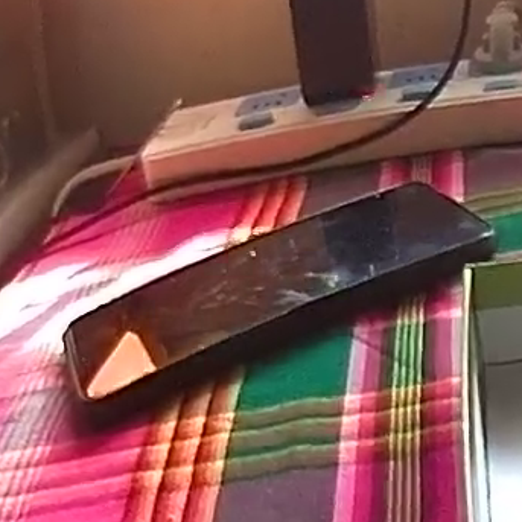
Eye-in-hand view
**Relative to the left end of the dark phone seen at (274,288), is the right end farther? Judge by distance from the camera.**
yes

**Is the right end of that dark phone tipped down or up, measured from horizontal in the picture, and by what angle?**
up by 23°

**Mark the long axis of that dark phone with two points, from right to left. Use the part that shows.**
(486,207) and (70,384)

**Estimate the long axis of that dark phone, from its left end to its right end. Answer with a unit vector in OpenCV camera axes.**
(0.92, -0.34, 0.19)

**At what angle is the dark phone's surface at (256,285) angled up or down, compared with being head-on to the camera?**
up by 63°

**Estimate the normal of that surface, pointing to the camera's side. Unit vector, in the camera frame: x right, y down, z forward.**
(-0.24, -0.88, -0.41)

